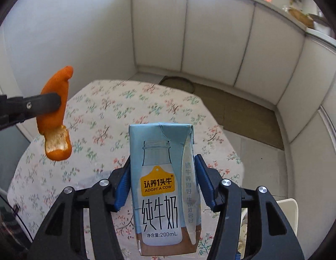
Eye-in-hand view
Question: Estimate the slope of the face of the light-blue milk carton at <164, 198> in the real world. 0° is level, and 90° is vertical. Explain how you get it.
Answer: Normal (right, down, forward): (0.20, -0.34, -0.92)
Up: (0.03, -0.60, -0.80)
Result: 19°

